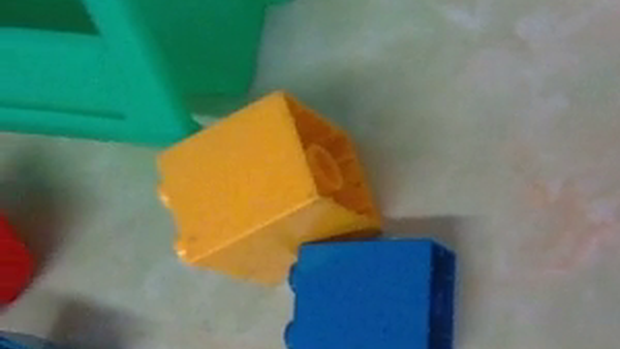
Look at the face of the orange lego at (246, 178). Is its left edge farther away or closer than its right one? Farther away
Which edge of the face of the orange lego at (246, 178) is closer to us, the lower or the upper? Lower
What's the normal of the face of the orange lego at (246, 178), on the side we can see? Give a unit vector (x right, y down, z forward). [-0.55, -0.26, -0.79]
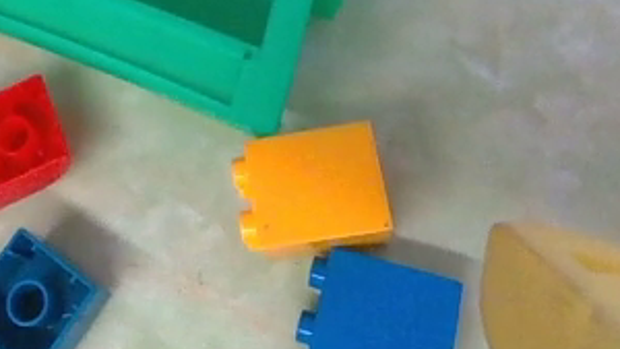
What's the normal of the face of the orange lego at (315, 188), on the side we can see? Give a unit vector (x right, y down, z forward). [-0.04, -0.19, -0.98]
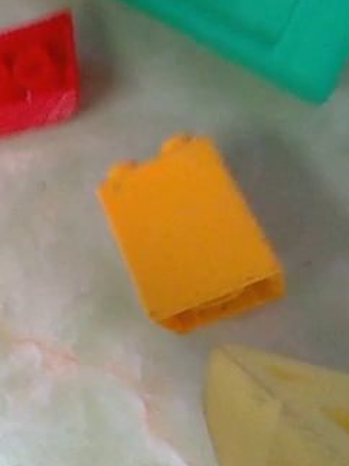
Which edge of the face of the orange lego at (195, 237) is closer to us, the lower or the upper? Lower
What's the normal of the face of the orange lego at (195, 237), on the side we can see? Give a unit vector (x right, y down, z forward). [-0.18, -0.25, -0.95]
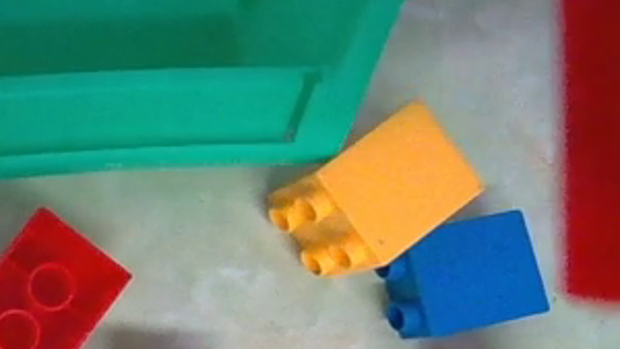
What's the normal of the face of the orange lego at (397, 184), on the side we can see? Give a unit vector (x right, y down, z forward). [0.46, -0.20, -0.86]
